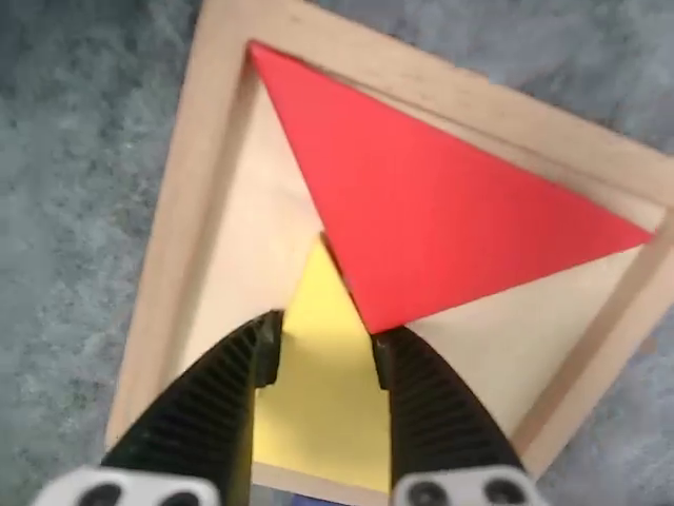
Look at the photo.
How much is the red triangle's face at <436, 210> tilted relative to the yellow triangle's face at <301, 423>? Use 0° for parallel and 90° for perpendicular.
5 deg
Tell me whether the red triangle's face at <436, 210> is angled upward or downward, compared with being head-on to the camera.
down
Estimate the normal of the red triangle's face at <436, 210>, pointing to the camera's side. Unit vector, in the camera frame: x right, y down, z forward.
x=0.03, y=0.42, z=-0.91
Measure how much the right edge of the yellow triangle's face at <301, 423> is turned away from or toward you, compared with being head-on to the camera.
0 deg
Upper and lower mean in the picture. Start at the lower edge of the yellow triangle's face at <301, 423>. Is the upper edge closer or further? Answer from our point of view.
closer
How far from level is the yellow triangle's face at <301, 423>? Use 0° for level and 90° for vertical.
4 deg
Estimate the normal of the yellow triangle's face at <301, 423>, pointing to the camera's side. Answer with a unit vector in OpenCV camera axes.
x=0.06, y=0.50, z=-0.86
